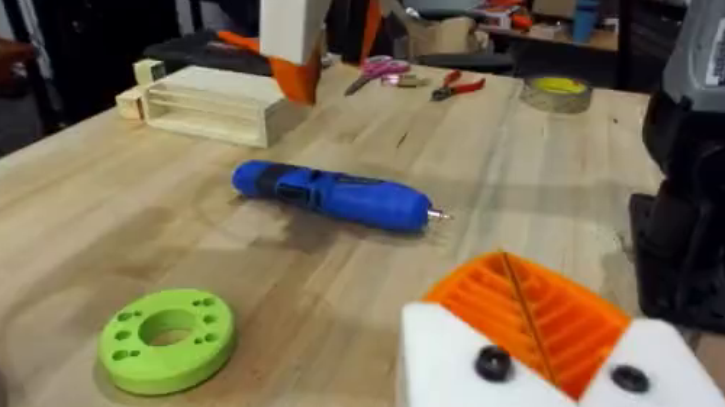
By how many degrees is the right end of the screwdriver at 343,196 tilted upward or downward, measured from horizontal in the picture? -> 13° down
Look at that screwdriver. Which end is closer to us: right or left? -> right
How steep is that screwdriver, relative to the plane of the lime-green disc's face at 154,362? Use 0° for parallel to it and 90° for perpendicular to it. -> 1°
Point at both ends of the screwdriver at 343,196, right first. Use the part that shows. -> 449,220 and 233,172
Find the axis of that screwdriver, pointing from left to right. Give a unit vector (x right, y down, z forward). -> (0.91, 0.20, -0.36)
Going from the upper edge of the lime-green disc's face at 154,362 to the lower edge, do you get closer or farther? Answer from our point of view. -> closer
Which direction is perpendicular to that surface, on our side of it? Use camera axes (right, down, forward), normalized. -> (0.01, -0.86, -0.51)
